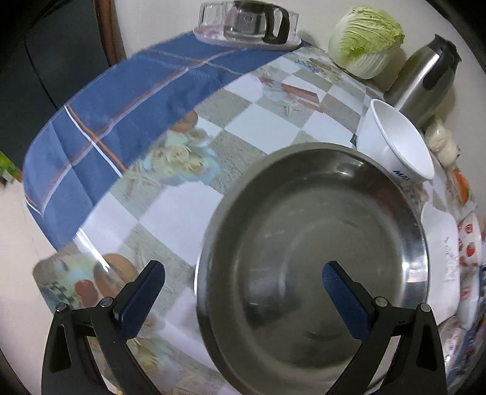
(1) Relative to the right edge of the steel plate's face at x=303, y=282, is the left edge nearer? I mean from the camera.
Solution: yes
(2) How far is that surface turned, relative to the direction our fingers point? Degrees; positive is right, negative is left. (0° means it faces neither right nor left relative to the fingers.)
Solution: 7
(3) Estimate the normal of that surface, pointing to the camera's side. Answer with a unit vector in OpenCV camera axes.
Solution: x=0.11, y=-0.40, z=-0.91
